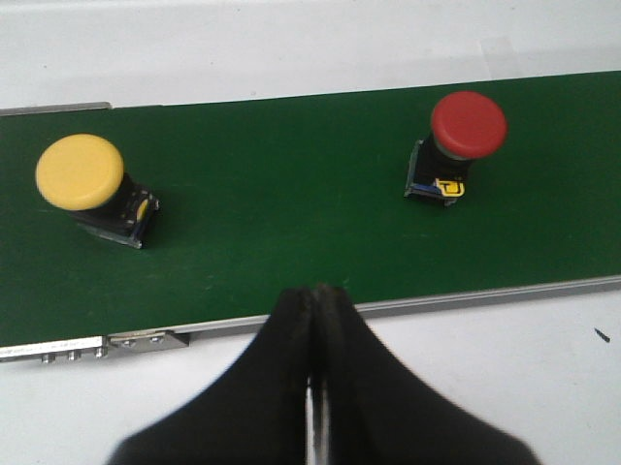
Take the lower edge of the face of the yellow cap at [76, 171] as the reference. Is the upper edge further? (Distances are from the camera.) Yes
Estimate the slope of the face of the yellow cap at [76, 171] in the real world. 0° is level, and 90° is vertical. 5 degrees
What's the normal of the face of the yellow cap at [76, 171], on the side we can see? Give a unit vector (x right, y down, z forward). x=0.10, y=-0.24, z=-0.96
